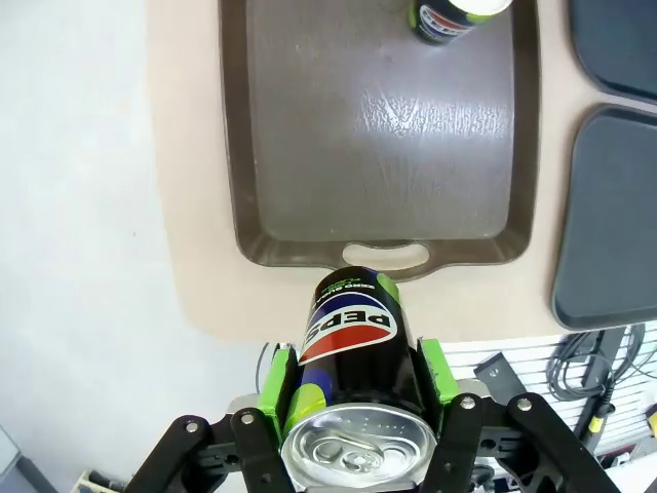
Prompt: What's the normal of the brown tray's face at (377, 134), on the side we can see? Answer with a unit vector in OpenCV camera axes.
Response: [-0.07, 0.36, -0.93]

